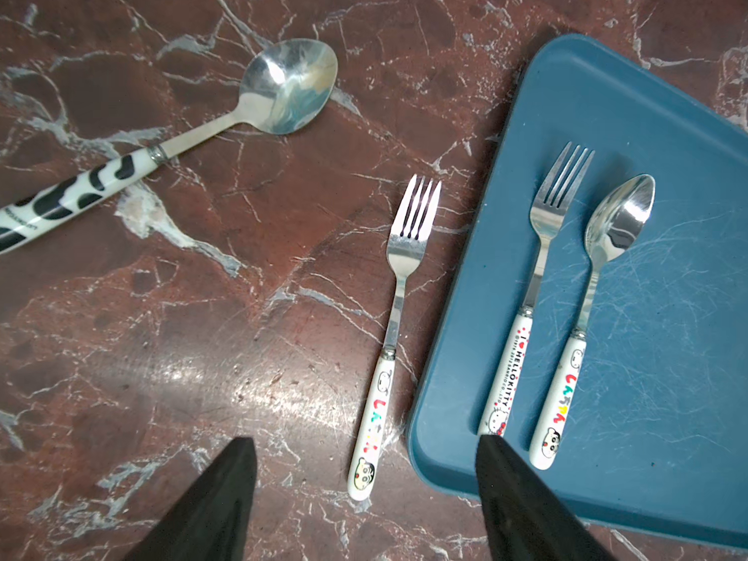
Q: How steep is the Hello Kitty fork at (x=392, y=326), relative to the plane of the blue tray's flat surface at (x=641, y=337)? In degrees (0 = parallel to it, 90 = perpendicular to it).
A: 5°
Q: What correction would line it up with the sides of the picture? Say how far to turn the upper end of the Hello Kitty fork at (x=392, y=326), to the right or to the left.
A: Turn it left by 11°
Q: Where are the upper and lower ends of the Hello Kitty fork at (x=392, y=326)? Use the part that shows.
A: (x=421, y=176) and (x=359, y=501)
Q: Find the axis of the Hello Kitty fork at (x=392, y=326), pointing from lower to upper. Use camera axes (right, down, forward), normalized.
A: x=0.20, y=-0.98, z=-0.03
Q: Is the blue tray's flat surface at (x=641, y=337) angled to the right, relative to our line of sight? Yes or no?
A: Yes
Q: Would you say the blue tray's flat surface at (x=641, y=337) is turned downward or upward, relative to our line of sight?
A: Down
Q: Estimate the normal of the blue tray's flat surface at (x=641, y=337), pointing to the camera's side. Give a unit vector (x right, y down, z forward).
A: x=0.23, y=0.16, z=-0.96
